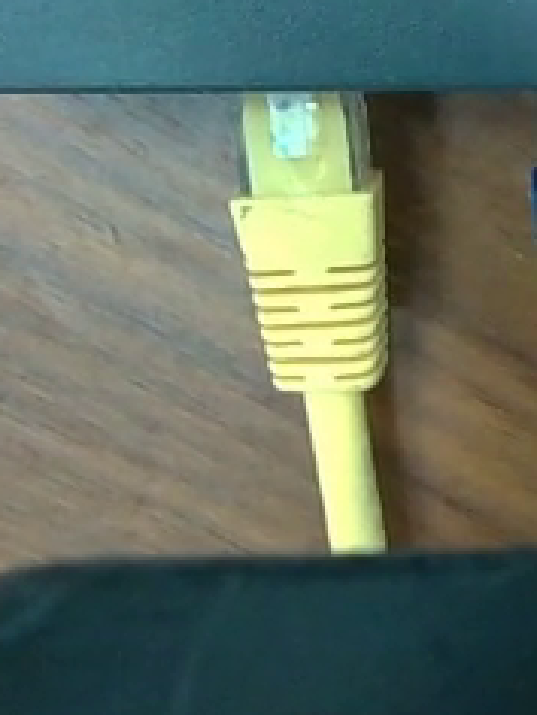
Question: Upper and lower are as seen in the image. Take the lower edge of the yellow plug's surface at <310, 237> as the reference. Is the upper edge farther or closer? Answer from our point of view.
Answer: closer

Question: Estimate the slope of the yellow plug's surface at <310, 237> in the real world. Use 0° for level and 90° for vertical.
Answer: 5 deg

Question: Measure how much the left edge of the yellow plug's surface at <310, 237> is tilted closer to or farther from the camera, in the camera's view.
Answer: farther by 5 deg

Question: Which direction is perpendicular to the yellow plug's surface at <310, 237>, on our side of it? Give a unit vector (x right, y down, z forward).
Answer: (-0.09, 0.45, -0.89)

